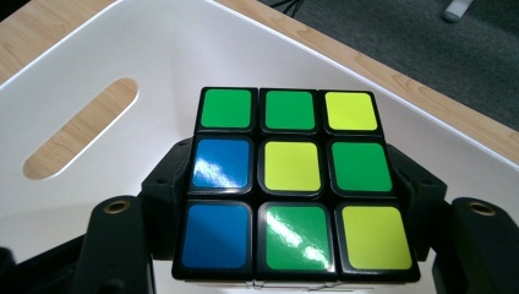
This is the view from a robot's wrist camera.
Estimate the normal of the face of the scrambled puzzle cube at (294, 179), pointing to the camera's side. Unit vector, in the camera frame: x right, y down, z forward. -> (-0.02, -0.53, -0.85)
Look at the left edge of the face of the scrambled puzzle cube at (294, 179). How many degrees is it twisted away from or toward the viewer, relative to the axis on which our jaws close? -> away by 2 degrees
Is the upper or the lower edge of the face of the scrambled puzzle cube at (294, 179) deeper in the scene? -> upper
